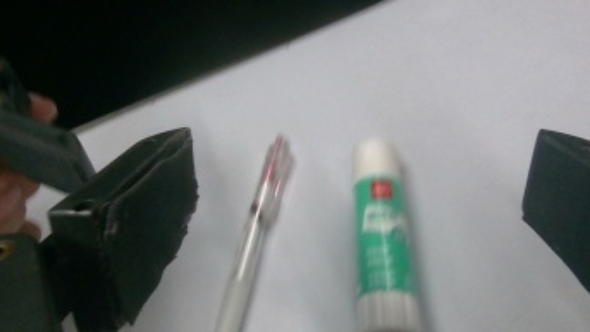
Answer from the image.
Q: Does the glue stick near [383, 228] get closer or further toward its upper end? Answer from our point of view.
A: Further.
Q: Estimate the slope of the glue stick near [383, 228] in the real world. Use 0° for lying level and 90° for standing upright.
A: 1°.
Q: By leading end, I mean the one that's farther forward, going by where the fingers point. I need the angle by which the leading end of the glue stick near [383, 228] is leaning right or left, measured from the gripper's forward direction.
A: 1° right.
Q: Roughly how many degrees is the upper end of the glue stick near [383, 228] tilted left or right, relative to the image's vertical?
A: 6° left.
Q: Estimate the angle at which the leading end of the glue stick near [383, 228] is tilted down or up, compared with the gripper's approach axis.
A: 29° up.
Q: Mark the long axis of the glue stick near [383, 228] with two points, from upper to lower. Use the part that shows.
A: [373, 138] and [393, 331]
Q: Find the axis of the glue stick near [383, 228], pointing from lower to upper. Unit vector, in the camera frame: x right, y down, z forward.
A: (0.06, -0.80, 0.60)
